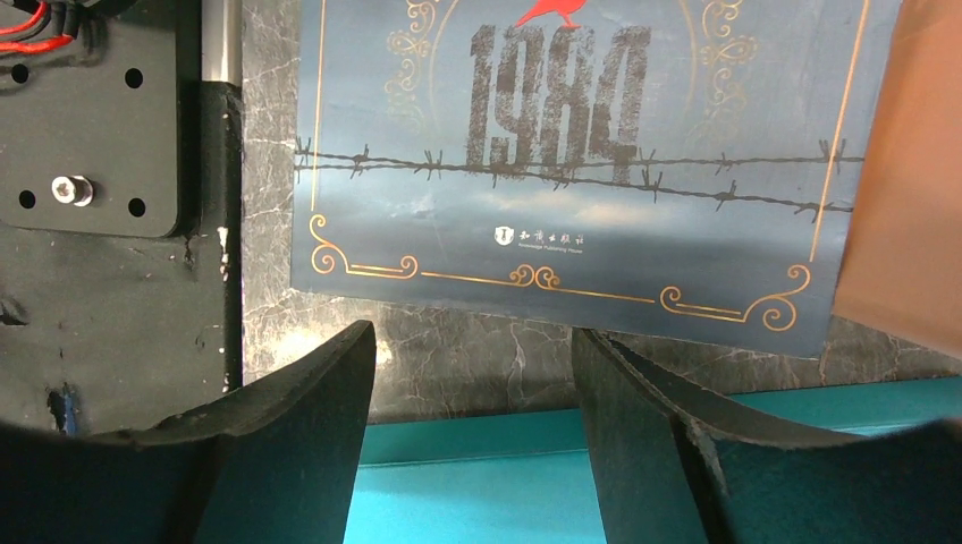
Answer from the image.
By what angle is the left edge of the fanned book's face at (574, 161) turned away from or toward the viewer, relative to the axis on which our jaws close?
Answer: 13° away
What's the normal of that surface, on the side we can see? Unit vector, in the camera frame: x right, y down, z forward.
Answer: (-0.22, 0.10, -0.97)
